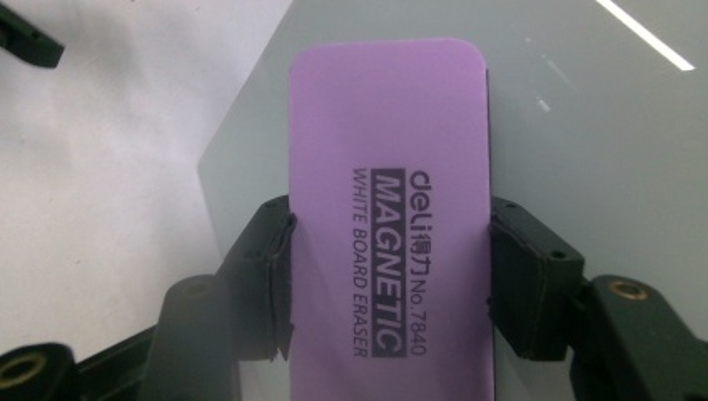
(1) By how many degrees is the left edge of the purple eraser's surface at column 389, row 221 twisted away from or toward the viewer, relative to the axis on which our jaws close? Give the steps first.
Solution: Normal (right, down, forward): x=-0.14, y=-0.01, z=-0.99
Line between the fingertips: x=1.00, y=0.01, z=0.01
Result: Away by 8 degrees
